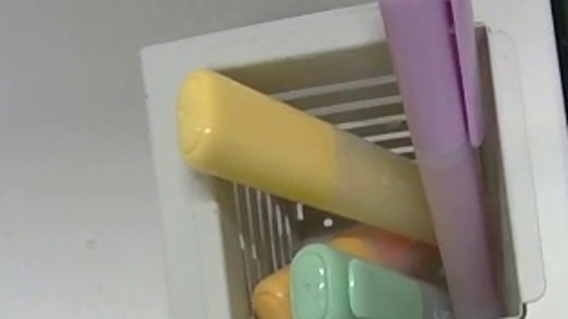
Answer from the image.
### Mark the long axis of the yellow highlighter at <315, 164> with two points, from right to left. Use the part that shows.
<445, 211> and <174, 114>

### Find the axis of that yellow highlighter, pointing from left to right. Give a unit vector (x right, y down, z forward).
(0.85, 0.27, 0.45)

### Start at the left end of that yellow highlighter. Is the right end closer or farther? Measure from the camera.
farther

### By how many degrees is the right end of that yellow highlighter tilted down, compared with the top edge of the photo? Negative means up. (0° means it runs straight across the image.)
20

